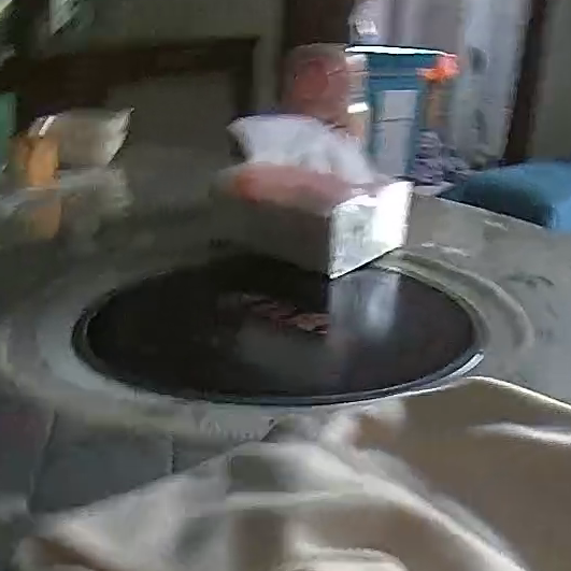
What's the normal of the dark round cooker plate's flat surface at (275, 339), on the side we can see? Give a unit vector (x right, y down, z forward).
x=0.03, y=-0.94, z=-0.34
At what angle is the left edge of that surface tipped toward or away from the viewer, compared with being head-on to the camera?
toward by 3°
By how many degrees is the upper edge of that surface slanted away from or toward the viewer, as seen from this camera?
away by 66°
